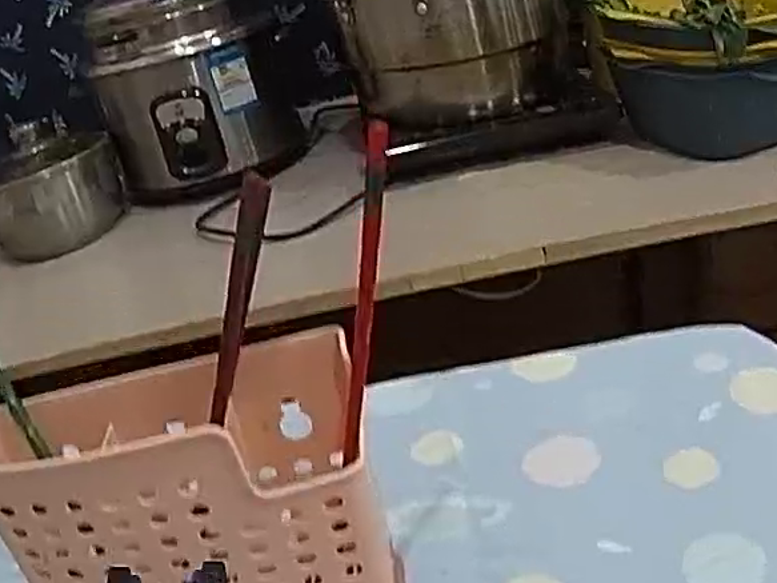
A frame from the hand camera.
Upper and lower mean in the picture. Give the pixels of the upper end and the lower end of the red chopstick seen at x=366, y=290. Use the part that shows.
x=378, y=118 and x=348, y=463
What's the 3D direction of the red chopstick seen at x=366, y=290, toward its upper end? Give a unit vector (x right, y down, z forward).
(0.10, -0.99, -0.13)
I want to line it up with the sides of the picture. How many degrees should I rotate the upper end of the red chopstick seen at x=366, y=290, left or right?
turn it 5 degrees left
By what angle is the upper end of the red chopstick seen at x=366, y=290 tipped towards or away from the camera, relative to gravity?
17 degrees away
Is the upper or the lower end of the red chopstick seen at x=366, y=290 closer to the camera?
upper
